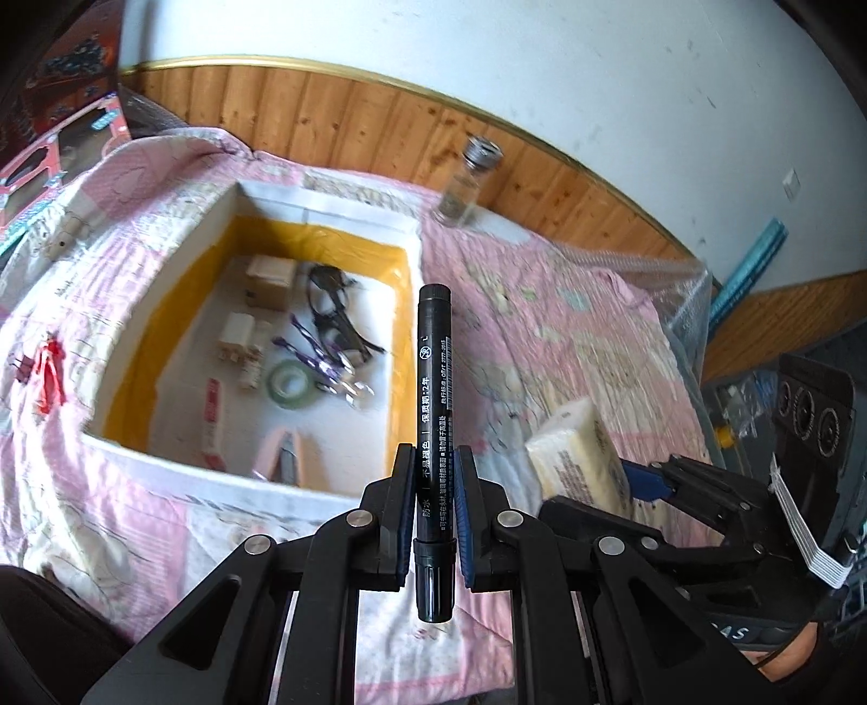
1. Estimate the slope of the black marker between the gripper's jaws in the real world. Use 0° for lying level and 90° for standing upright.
18 degrees.
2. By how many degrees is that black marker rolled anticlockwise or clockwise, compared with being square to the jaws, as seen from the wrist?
0 degrees.
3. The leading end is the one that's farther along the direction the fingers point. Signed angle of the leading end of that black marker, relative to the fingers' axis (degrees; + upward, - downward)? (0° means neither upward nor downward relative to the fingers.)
58
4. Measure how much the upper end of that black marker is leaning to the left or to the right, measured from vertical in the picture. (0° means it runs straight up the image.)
0 degrees.
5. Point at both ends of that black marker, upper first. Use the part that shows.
x=434, y=283 and x=434, y=622
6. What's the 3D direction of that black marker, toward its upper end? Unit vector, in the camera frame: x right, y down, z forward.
(0.00, -0.94, 0.34)
